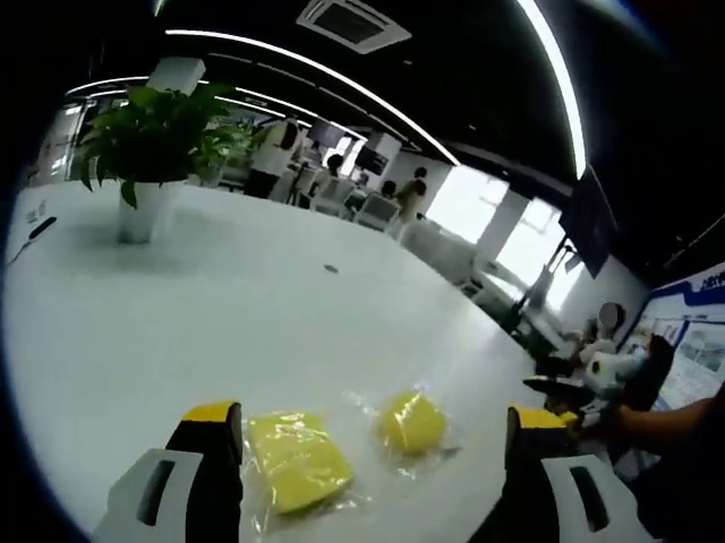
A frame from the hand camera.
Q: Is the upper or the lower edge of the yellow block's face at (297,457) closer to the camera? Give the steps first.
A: Normal (right, down, forward): [0.47, -0.80, -0.36]
Result: lower
